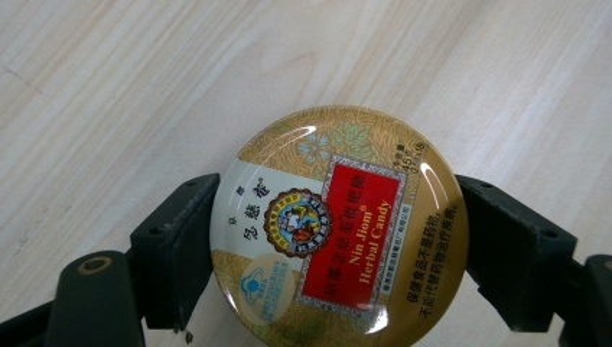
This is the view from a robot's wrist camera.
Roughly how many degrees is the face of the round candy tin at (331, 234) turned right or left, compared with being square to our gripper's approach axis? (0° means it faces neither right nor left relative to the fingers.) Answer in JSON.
{"direction": "left", "degrees": 1}

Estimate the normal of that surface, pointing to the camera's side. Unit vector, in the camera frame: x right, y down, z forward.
(-0.02, -0.05, -1.00)

